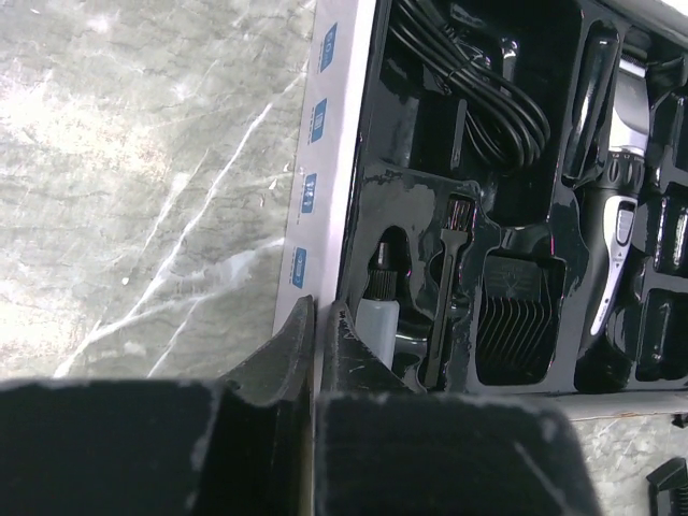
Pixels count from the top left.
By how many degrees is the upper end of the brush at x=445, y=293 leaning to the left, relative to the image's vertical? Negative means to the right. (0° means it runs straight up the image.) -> -10
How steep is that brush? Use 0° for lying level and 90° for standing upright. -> 2 degrees
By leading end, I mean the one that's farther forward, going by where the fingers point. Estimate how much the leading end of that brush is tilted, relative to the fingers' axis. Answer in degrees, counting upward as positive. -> 39
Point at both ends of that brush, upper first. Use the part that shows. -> x=461, y=198 and x=428, y=388
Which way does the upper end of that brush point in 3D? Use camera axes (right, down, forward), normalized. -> [0.17, -0.99, 0.01]
